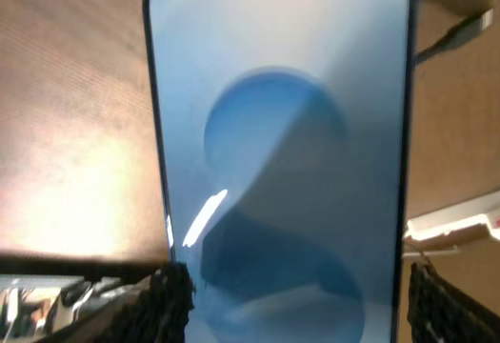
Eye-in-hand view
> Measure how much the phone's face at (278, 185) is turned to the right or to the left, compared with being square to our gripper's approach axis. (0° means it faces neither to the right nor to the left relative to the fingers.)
2° left.
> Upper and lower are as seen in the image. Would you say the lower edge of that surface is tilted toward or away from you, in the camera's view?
Away.
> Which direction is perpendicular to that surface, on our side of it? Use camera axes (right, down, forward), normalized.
x=-0.20, y=0.41, z=-0.89
